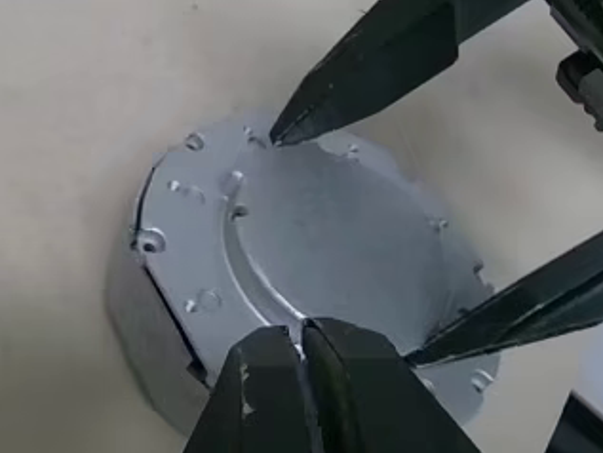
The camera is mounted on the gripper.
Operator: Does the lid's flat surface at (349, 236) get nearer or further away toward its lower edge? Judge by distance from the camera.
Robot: nearer
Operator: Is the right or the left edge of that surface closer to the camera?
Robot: left
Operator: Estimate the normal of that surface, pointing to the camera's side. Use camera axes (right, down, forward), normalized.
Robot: x=0.47, y=-0.57, z=-0.68
